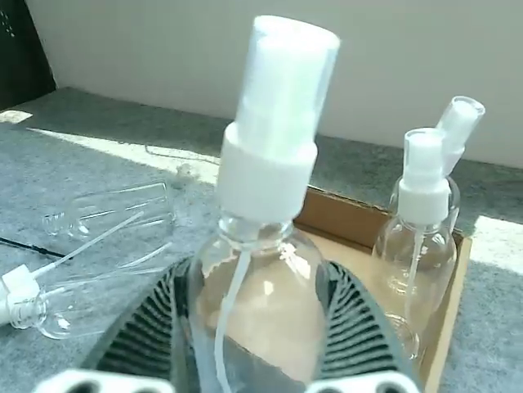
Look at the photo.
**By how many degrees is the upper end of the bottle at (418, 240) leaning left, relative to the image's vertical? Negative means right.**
-3

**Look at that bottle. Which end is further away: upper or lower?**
lower

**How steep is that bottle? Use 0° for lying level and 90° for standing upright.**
82 deg

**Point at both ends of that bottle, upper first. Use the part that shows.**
(424, 129) and (413, 358)

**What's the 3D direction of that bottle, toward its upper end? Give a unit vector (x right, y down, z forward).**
[-0.19, -0.82, -0.54]

